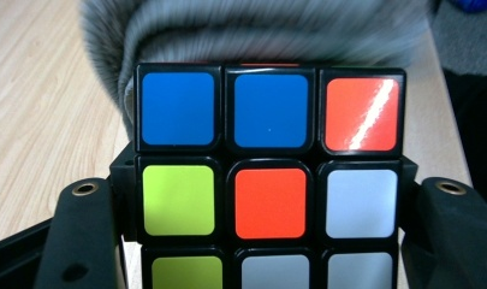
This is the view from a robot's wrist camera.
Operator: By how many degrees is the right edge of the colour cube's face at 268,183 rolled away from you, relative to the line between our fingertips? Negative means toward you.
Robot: -2
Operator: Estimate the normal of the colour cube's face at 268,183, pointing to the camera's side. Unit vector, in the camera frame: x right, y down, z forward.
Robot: [0.02, 0.04, -1.00]
